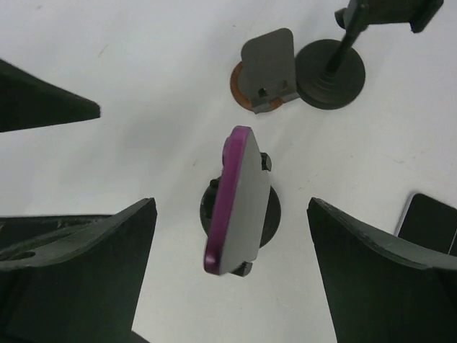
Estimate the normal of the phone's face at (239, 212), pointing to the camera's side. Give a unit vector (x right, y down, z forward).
[0.95, 0.15, -0.27]
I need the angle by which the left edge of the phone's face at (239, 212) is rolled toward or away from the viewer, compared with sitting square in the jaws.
73° toward
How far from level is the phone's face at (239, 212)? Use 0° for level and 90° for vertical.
78°
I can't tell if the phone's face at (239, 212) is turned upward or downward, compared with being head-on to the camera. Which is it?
down
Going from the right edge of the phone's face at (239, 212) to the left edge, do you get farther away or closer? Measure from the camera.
closer
